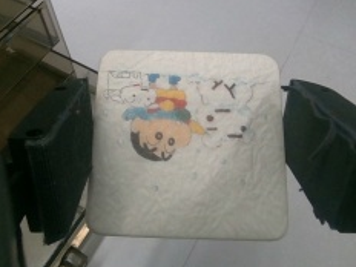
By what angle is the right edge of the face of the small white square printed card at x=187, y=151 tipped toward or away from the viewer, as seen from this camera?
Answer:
4° away
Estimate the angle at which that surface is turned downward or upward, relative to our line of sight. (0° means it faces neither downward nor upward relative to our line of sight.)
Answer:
10° up
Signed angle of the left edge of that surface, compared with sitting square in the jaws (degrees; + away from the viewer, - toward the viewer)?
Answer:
0
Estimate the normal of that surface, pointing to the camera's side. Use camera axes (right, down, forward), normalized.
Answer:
[0.04, -0.23, -0.97]
